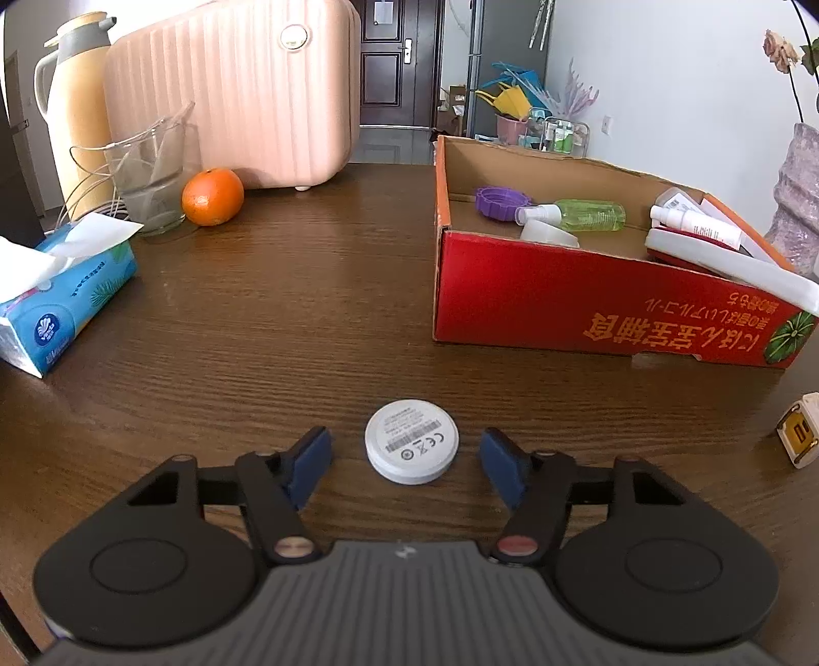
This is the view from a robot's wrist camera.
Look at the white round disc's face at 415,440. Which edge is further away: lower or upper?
The upper edge.
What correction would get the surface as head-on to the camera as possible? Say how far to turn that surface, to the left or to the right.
Turn it 3° to the left.
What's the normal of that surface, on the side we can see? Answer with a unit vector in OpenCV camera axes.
[0.04, -0.73, -0.68]
